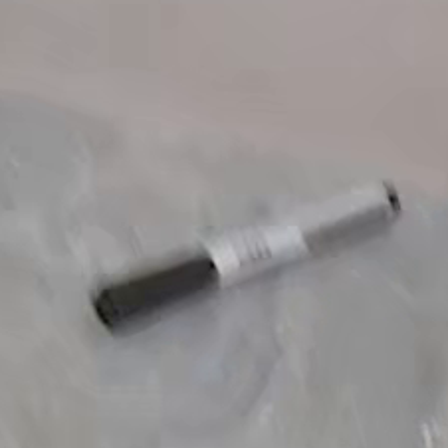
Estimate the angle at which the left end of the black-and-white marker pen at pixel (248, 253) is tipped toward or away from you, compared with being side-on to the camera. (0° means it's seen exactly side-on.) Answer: Toward by 47°
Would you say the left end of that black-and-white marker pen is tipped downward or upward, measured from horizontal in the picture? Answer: Down
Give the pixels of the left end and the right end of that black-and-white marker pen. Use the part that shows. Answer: (94, 308) and (399, 200)
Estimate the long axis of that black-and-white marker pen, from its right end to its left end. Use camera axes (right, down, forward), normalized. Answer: x=-0.67, y=0.21, z=-0.71
